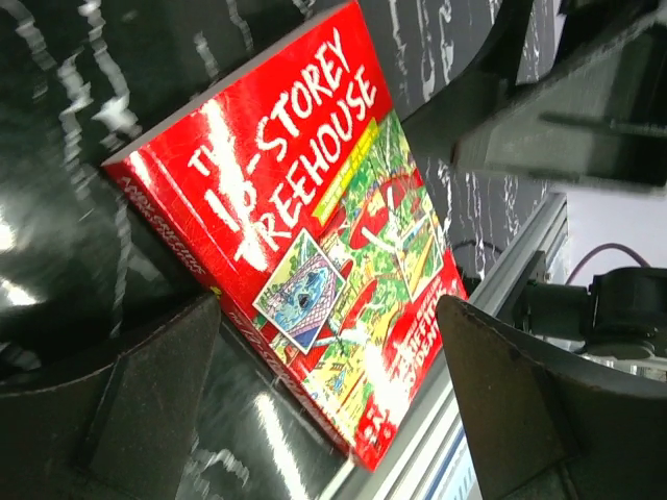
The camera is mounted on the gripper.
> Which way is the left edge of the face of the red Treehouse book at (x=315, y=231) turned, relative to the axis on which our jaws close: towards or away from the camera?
Towards the camera
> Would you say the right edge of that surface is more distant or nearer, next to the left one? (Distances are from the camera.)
More distant
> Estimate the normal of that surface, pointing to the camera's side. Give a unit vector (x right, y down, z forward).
x=0.75, y=0.07, z=-0.66
